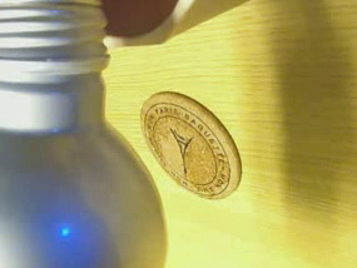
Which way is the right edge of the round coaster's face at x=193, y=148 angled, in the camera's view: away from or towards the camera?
towards
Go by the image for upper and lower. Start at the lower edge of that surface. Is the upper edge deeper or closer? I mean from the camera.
closer
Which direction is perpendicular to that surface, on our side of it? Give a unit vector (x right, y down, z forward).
(-0.65, 0.51, -0.56)
